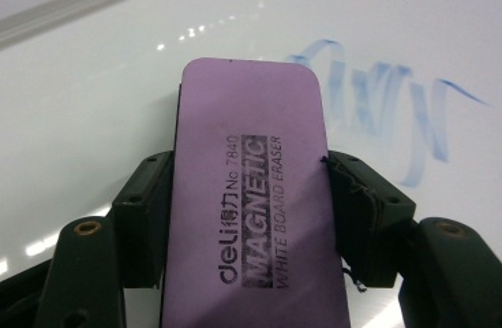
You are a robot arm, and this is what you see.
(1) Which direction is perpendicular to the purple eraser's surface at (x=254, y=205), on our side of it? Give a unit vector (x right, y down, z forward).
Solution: (0.15, -0.37, -0.92)
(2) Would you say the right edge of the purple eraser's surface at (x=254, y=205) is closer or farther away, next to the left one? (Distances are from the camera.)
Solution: farther away
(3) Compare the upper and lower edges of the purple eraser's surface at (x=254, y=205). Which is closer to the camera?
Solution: lower
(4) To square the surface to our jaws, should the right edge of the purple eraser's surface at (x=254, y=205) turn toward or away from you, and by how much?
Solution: turn it 3 degrees toward me
